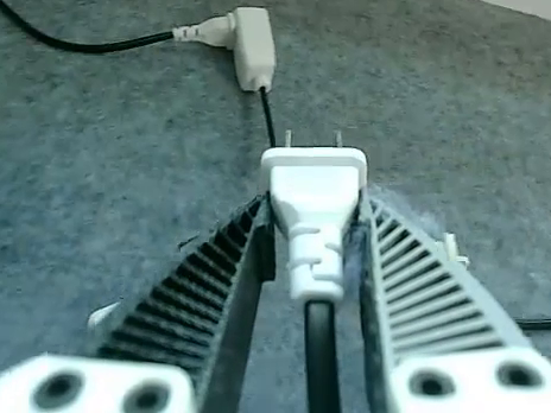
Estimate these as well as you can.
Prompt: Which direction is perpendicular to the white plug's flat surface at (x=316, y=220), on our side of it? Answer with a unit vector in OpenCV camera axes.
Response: [-0.09, -0.51, -0.85]

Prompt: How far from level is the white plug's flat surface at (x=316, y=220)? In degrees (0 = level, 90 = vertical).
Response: 20 degrees

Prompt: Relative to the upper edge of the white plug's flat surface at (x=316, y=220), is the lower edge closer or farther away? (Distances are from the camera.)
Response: Closer

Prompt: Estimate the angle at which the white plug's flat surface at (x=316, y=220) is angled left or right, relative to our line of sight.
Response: Left by 2 degrees

